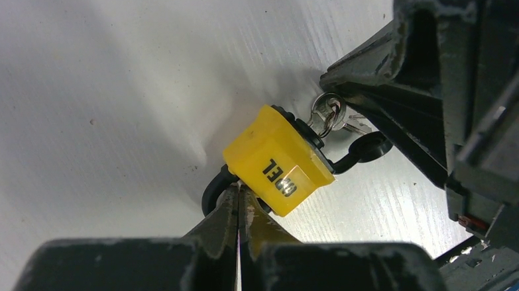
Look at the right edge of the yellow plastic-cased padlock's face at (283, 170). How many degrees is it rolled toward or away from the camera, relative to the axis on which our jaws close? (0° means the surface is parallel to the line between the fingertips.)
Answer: away by 4 degrees
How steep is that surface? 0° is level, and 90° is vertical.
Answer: 9 degrees
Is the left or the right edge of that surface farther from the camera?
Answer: right
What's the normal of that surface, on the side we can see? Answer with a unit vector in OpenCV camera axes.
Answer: [0.14, 0.17, -0.98]
